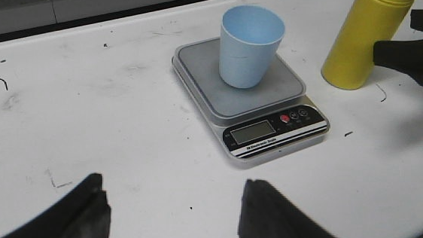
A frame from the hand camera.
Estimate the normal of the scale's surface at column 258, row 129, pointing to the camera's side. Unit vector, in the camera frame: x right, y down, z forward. [0.18, -0.57, -0.80]
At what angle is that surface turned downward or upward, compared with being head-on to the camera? 35° upward
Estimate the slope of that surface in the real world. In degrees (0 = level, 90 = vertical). 6°
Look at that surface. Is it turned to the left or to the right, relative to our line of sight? to the right
